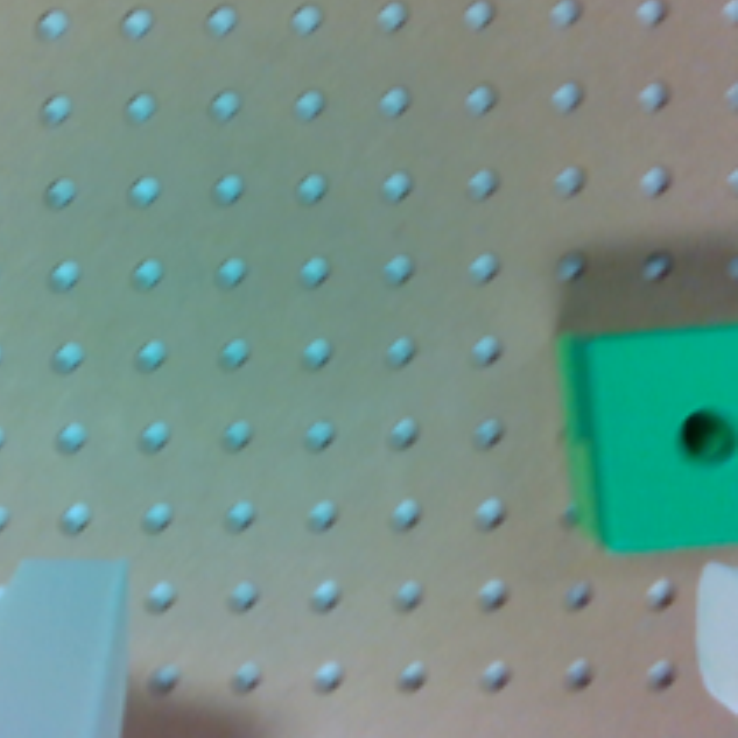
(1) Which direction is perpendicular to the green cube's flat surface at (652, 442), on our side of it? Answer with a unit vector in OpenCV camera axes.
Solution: x=0.08, y=0.08, z=-0.99
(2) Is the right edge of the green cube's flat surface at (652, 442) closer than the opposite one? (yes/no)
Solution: No
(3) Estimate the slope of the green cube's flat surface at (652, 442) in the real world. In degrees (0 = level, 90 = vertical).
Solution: 4 degrees
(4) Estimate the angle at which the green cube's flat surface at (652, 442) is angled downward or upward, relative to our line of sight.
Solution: 9 degrees down
